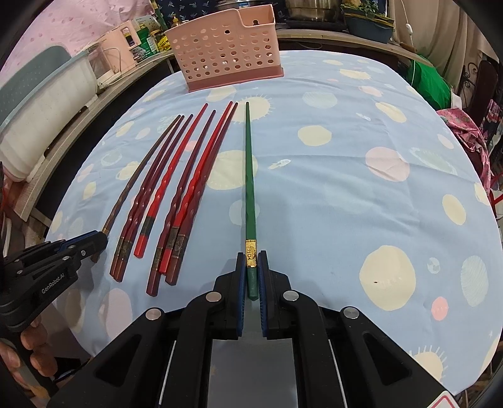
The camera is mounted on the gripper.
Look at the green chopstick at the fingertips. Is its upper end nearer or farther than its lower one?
Farther.
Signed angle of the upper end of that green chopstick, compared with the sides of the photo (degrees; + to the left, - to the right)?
2
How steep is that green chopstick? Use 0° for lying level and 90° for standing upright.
2°.
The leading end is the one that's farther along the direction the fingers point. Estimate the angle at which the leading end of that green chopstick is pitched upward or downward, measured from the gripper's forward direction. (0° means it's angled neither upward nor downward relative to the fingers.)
Up by 42°.
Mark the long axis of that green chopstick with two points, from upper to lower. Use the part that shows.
(247,102) and (252,300)
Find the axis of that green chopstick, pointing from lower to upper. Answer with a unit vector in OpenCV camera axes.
(-0.03, -0.81, 0.58)
